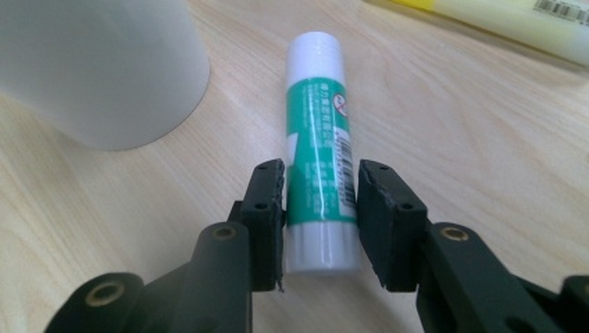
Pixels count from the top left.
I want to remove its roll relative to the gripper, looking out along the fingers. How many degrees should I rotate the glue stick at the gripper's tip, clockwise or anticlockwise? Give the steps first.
Ends: upper (316, 32); lower (324, 272)
Axis, lower to upper (right, down, forward): (0.00, -0.91, 0.41)
Fingers: (-0.01, -0.31, 0.95)
Result: 0 degrees
